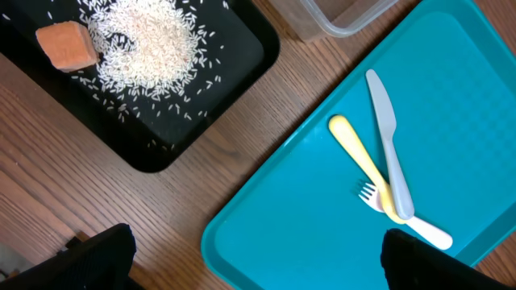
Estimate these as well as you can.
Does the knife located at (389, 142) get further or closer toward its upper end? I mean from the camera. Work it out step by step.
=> Ends: upper (374, 68); lower (404, 219)
Axis, lower to upper (right, down, forward): x=-0.27, y=-0.95, z=-0.15
Result: closer
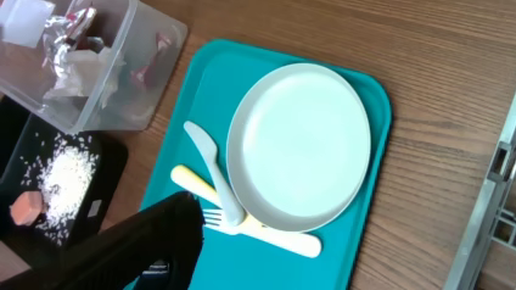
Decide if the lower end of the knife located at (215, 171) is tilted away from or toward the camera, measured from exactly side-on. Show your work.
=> Ends: lower (238, 224); upper (193, 118)
Axis, upper to lower (right, down, forward): x=0.37, y=0.69, z=-0.62
Result: toward the camera
